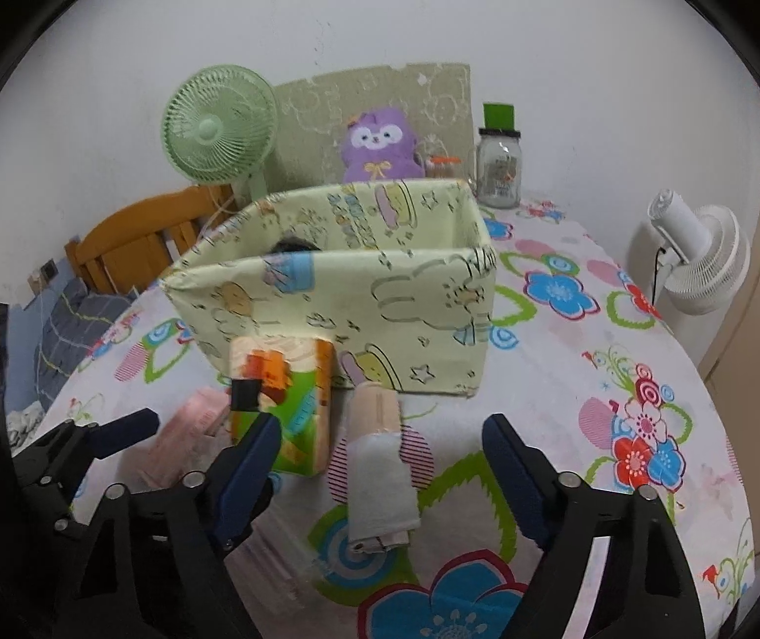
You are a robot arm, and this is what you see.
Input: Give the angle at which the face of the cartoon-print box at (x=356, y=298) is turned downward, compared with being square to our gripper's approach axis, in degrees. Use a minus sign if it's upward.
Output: 28
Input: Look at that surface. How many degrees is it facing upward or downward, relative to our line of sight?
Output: 36 degrees downward
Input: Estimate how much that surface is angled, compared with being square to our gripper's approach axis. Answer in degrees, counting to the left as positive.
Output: 9
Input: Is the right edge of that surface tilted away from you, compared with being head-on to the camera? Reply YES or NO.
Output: NO
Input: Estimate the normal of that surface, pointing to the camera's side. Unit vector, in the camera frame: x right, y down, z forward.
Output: x=-0.15, y=0.63, z=-0.77
